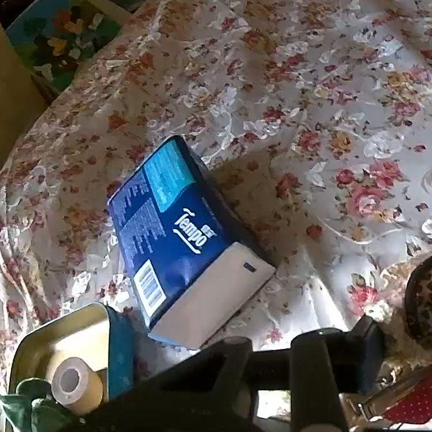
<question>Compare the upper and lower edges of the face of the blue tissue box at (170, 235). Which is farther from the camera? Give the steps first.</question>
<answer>Normal (right, down, forward): [-0.57, -0.48, -0.67]
Result: the upper edge</answer>
